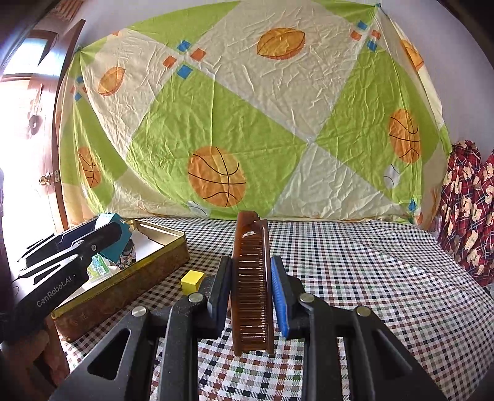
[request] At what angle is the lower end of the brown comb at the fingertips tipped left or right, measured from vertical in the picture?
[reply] 1 degree right
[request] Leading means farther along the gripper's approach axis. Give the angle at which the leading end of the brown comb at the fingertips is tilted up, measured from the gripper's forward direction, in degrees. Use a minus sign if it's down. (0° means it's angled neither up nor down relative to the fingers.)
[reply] 39
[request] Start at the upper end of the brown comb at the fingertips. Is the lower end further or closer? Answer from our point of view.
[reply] closer
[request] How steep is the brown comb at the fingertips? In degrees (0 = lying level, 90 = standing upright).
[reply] 36 degrees
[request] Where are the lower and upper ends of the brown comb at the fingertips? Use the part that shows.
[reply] <252, 355> and <250, 211>
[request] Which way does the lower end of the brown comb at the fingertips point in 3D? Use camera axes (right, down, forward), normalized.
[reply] [0.00, 0.77, -0.63]
